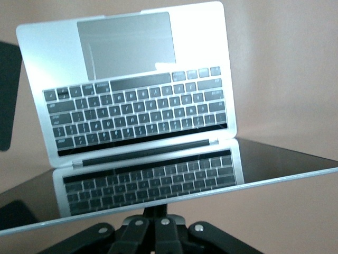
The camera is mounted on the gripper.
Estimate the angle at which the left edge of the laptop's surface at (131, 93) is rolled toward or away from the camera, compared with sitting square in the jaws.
6 deg toward the camera
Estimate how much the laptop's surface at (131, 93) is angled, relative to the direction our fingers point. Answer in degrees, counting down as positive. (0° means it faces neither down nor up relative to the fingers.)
3
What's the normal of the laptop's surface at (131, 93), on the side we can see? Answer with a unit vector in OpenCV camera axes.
[0.09, 0.12, -0.99]
